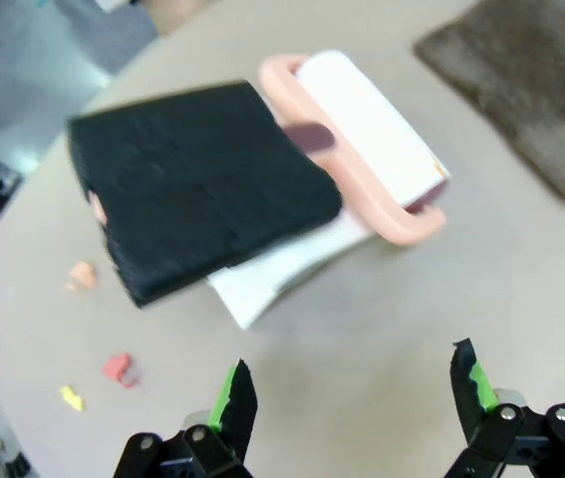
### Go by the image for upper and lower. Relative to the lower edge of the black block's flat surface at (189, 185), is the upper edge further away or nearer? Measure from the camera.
Further away.

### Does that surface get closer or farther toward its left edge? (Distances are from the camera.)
Closer.

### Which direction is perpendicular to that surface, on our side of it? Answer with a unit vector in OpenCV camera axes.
(0.33, -0.48, -0.82)

